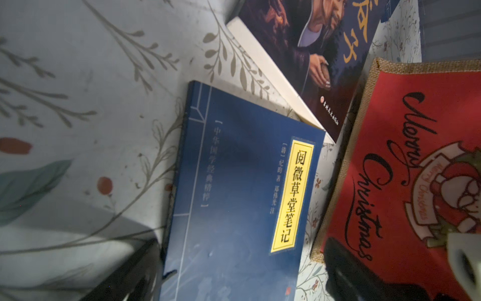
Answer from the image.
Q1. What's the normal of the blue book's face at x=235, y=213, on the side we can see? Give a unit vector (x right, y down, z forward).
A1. [0.53, 0.14, -0.83]

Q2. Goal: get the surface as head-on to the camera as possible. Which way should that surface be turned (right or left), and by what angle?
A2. turn it left by 34 deg

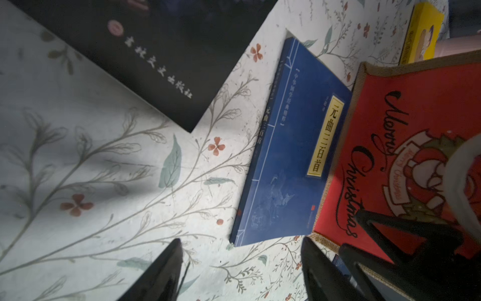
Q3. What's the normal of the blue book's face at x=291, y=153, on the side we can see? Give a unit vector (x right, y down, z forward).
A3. [0.54, 0.26, -0.80]

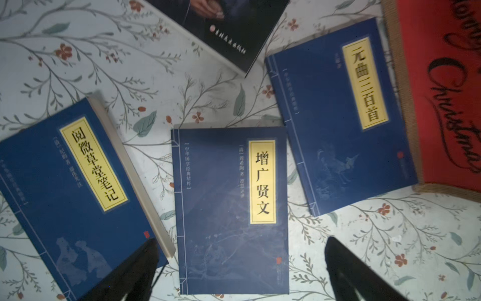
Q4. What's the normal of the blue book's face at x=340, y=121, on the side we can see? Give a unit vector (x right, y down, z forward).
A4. [0.01, 0.08, -1.00]

